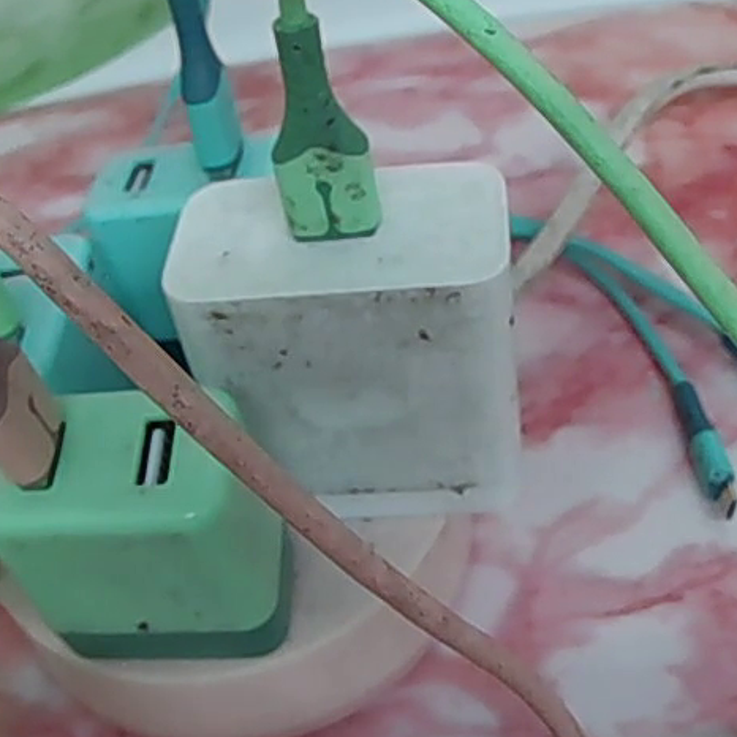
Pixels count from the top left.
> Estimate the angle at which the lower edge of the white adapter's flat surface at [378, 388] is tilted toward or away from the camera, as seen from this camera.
away by 43°
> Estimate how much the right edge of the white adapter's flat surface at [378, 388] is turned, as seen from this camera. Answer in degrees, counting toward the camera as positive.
-2
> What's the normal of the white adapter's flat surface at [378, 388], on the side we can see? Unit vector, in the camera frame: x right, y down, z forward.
(0.02, 0.67, -0.74)
